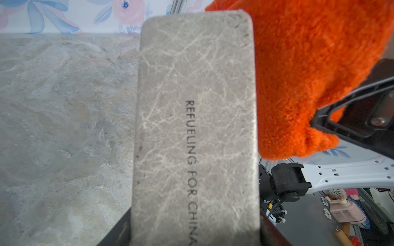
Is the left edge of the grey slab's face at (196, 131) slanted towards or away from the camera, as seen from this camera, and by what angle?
2° away.
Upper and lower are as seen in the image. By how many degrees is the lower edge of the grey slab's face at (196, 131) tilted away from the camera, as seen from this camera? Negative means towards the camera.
-2
